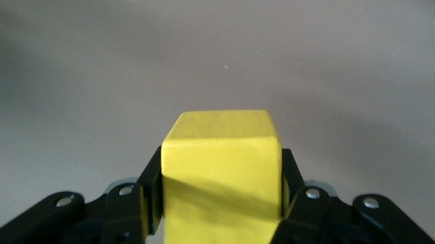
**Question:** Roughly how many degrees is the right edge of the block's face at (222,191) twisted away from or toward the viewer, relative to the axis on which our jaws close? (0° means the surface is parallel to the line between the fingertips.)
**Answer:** away by 1°

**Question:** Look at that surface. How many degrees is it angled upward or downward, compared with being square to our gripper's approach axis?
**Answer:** up by 7°

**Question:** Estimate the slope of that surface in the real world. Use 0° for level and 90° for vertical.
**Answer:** 16°

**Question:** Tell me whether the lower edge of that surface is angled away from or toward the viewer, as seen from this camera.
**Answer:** away

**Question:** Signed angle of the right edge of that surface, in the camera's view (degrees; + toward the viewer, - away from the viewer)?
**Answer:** 3

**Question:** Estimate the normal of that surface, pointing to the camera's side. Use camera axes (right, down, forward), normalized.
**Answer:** [-0.07, 0.22, -0.97]

